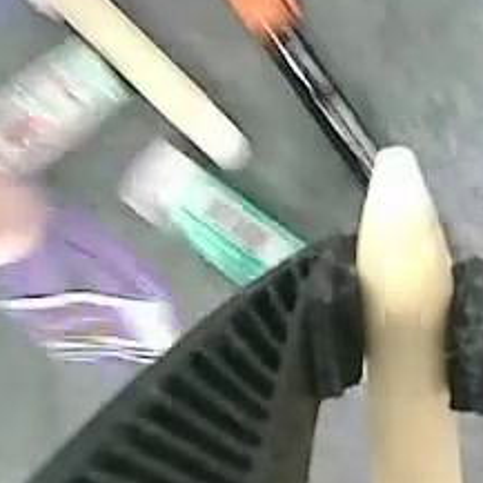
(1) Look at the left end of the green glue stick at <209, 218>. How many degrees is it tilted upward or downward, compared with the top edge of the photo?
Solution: 34° up.
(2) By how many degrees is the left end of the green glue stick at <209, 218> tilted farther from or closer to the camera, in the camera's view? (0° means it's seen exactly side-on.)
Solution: 8° farther.
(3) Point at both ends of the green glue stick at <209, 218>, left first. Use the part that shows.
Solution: <130, 165> and <286, 270>
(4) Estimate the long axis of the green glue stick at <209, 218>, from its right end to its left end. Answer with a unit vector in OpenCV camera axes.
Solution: x=-0.82, y=-0.57, z=0.10
